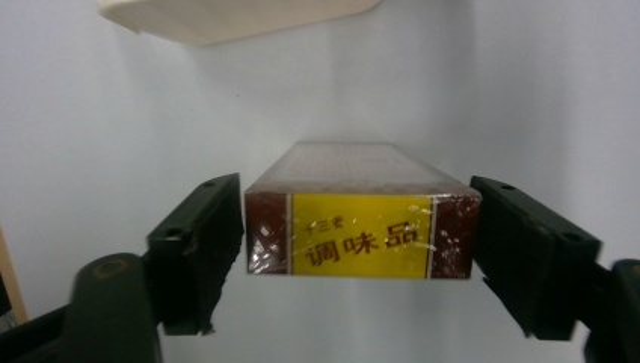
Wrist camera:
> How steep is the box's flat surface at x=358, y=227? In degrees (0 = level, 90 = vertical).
1 degree
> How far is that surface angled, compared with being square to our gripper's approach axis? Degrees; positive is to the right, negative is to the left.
-2
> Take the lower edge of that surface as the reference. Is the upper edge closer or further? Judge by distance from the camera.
Closer
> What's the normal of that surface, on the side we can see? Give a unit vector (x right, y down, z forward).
[-0.02, 0.20, -0.98]
